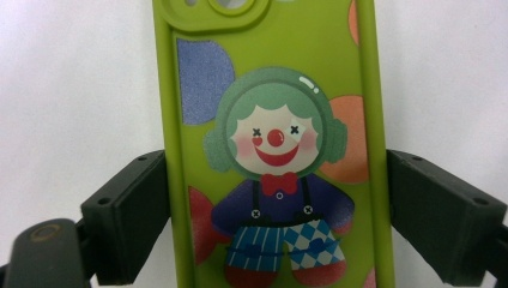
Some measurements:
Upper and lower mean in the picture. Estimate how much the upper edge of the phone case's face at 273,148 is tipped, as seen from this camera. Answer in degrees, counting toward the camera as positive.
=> 3
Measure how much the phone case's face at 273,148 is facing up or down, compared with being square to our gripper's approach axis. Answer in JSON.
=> {"direction": "up", "degrees": 15}
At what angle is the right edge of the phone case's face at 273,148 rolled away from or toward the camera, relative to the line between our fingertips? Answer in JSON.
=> {"direction": "toward", "degrees": 2}
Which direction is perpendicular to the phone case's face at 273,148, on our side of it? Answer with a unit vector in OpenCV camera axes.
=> (-0.04, 0.04, -1.00)
